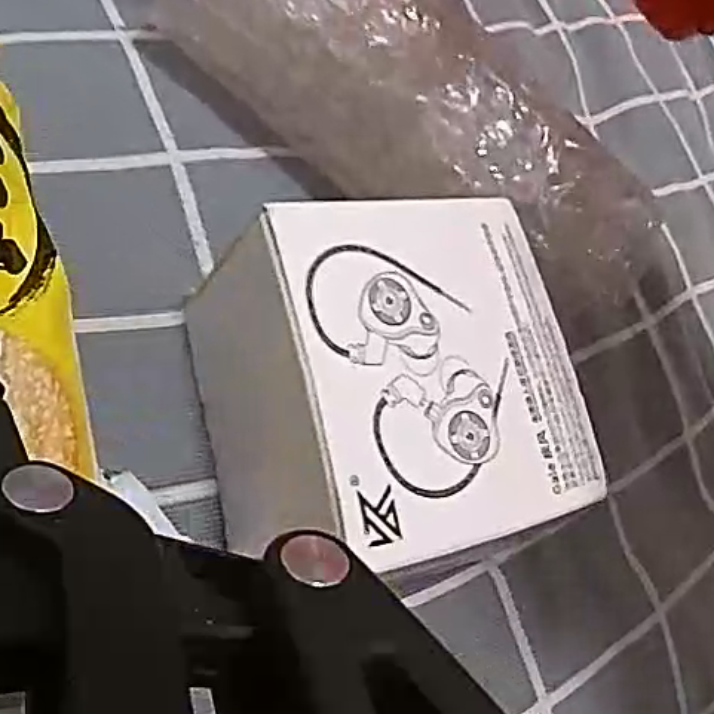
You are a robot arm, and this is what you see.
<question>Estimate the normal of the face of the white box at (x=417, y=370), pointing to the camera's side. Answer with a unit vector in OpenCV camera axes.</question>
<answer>(0.50, -0.40, -0.77)</answer>
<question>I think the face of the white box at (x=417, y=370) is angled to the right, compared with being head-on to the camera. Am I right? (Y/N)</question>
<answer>Y</answer>
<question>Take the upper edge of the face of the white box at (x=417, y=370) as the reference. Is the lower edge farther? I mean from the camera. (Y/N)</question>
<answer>N</answer>
